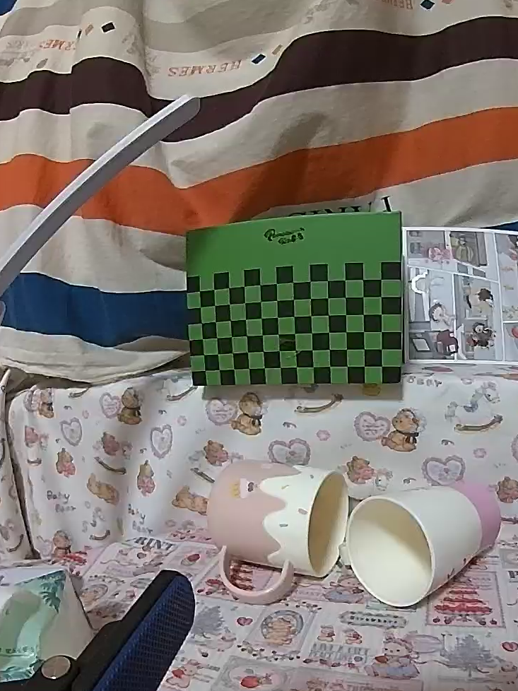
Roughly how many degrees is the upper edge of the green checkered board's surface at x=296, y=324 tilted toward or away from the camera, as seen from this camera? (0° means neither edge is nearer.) 5 degrees toward
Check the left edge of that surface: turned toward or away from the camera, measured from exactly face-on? Away
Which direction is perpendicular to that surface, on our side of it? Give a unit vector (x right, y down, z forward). x=-0.32, y=0.13, z=-0.94
